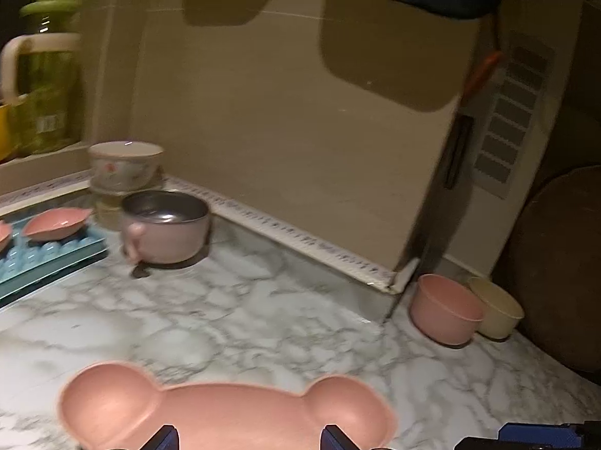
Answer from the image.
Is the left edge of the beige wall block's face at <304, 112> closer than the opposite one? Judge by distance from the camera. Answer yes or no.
no
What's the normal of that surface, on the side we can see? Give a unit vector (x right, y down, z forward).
(-0.43, 0.21, -0.88)
